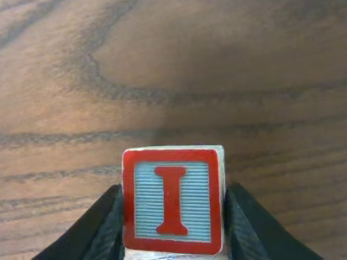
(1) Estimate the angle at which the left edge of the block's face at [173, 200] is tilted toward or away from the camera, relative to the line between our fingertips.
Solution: away from the camera by 12°
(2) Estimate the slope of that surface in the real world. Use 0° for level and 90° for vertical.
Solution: 2°
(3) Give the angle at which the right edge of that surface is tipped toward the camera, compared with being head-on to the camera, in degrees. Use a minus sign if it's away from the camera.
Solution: 12
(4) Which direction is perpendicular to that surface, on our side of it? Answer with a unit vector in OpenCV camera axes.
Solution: [-0.21, -0.02, -0.98]
